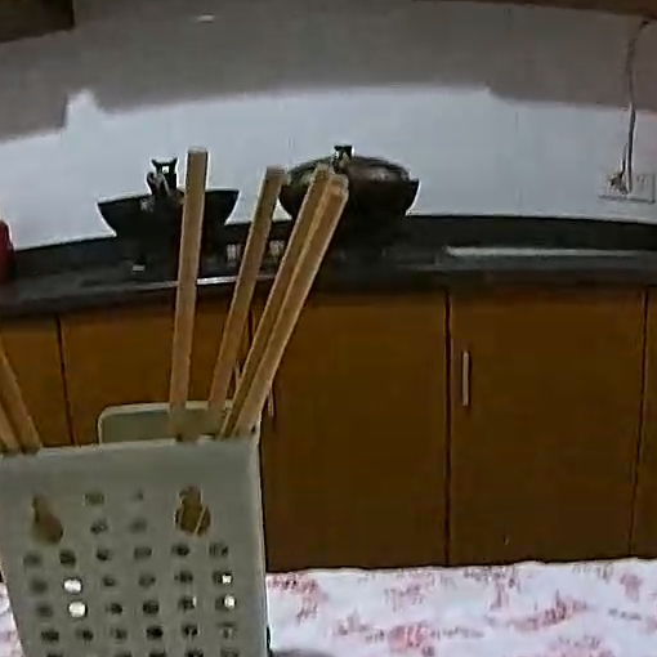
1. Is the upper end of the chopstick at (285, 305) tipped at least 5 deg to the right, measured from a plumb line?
Yes.
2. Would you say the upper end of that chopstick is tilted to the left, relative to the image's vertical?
No.
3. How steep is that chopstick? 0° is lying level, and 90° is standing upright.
62 deg.
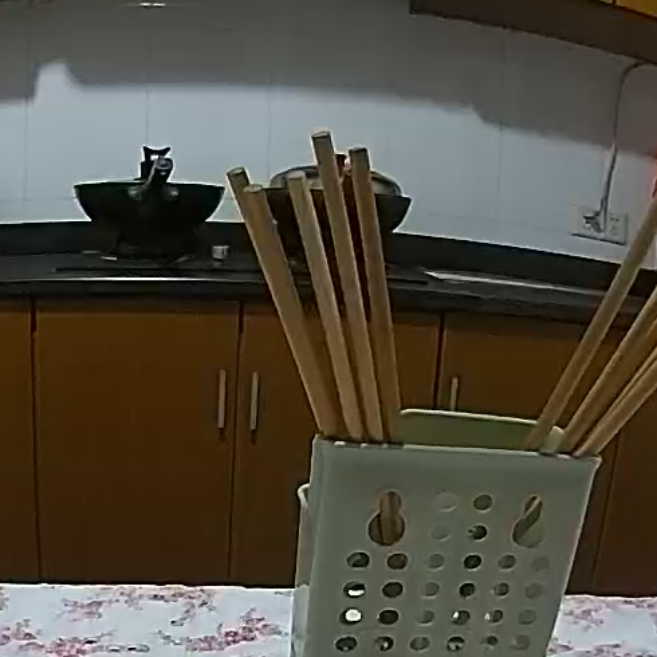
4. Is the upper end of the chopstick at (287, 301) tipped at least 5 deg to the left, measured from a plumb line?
Yes.
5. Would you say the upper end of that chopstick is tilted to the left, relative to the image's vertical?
Yes.
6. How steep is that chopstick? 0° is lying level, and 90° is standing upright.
60 deg.
